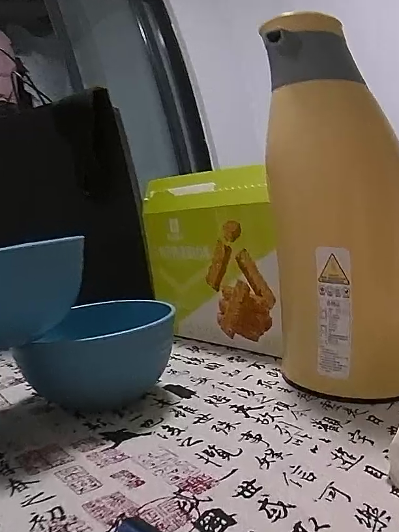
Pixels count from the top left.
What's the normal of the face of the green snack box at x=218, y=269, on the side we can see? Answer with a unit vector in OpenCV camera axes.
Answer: (-0.68, 0.12, -0.72)
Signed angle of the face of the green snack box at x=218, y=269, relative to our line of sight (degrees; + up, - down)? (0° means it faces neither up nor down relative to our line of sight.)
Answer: -9
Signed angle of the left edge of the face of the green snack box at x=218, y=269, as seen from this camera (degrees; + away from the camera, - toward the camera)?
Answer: 41
